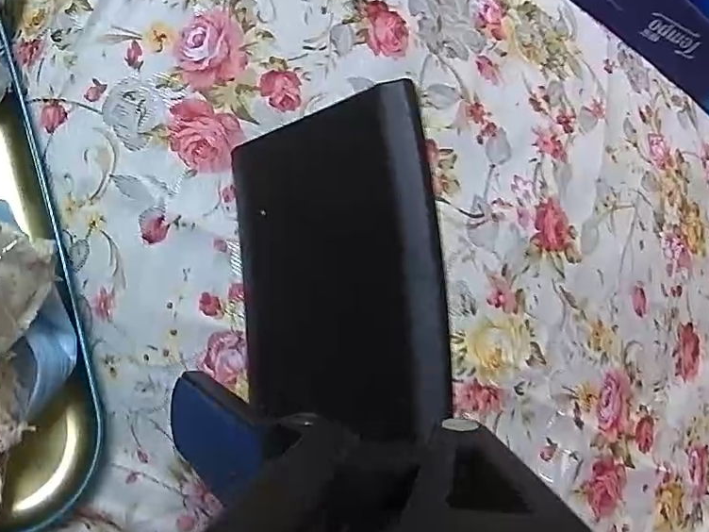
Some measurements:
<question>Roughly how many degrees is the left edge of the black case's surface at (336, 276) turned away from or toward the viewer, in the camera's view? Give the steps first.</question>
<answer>Normal (right, down, forward): [-0.63, 0.06, -0.78]
Result: 40° away from the viewer</answer>
